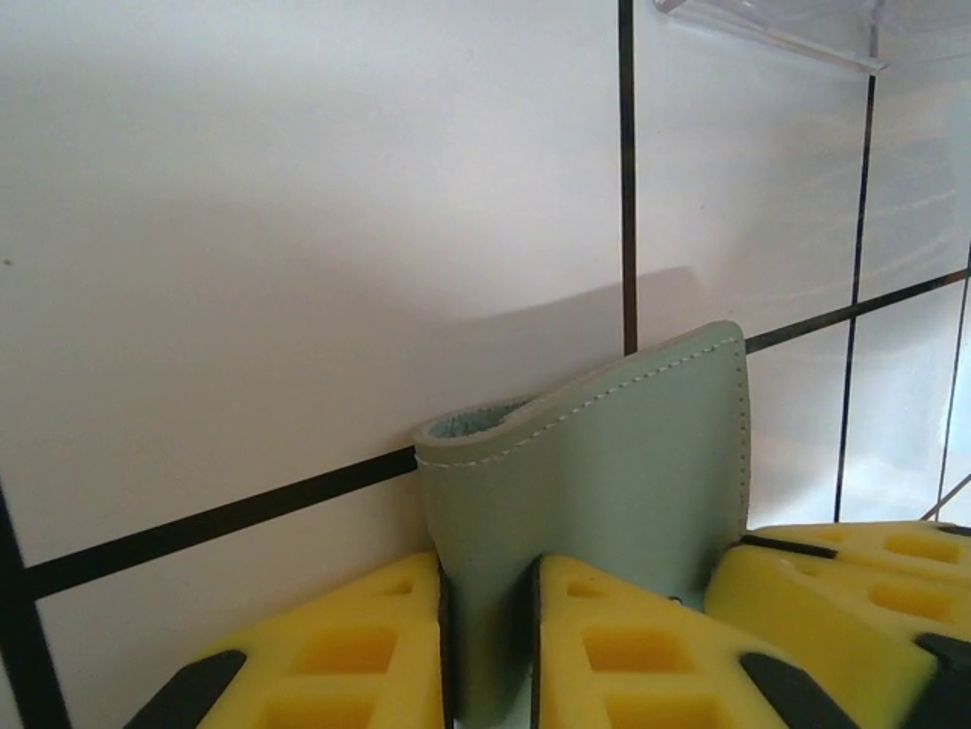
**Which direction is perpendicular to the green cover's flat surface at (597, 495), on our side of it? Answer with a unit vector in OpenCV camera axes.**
[0.58, 0.15, -0.80]

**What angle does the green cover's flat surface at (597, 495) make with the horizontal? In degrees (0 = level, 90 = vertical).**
1 deg

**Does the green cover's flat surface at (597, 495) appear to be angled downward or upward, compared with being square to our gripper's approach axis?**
Upward

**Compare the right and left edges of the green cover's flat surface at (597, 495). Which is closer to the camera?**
The left edge

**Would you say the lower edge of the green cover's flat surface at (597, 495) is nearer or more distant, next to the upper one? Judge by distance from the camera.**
More distant

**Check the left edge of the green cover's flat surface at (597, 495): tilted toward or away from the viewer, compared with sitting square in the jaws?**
Toward the viewer

